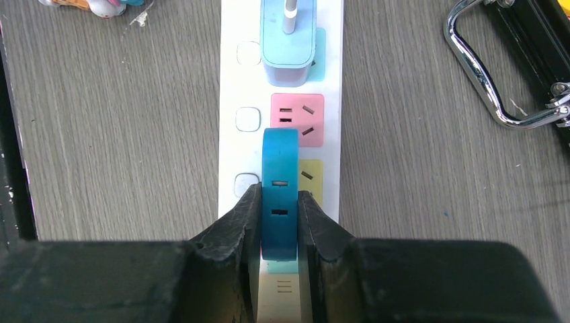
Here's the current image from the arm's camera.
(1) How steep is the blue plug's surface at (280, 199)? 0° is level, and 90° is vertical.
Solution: 5°.
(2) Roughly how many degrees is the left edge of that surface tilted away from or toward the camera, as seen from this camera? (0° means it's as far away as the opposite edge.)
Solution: 2° away.
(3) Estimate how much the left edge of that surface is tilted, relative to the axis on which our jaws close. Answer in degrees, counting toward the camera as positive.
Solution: -1
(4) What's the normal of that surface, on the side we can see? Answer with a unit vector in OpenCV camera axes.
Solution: x=-0.02, y=-0.04, z=-1.00
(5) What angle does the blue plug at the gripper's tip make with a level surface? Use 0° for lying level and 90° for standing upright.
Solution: 4°.
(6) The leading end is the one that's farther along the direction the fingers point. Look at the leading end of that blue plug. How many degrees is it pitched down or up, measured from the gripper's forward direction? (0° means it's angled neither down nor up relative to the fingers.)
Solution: 37° up.
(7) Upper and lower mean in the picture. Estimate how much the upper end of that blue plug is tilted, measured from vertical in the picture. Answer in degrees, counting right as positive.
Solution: 1
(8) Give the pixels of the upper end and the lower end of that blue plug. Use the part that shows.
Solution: (281, 128) and (279, 260)
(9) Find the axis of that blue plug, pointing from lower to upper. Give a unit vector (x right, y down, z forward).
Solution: x=0.01, y=-1.00, z=0.04
